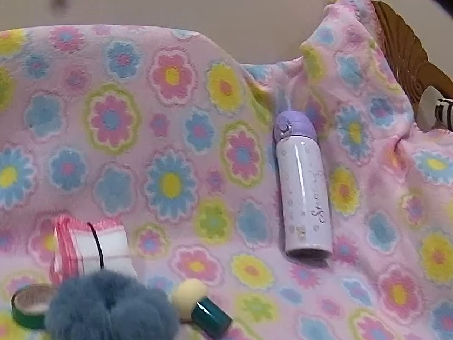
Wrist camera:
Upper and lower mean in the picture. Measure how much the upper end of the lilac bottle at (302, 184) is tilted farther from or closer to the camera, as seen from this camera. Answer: 25° farther
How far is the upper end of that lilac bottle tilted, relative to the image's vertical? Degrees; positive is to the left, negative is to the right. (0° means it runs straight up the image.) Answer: 7
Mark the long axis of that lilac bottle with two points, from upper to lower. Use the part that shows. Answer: (289, 109) and (309, 259)
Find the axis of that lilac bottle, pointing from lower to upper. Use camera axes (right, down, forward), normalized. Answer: (-0.03, -0.90, 0.43)
